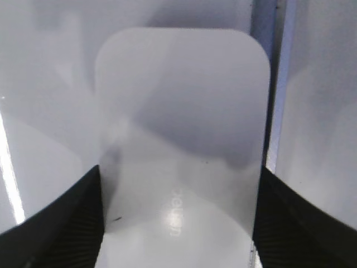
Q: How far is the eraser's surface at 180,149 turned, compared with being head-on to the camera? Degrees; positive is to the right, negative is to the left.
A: -2
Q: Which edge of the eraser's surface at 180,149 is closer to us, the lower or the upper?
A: Upper
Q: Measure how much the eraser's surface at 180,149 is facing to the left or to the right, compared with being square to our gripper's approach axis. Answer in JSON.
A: {"direction": "left", "degrees": 4}
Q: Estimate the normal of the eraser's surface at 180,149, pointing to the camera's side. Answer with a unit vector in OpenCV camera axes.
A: [-0.04, 0.29, -0.96]
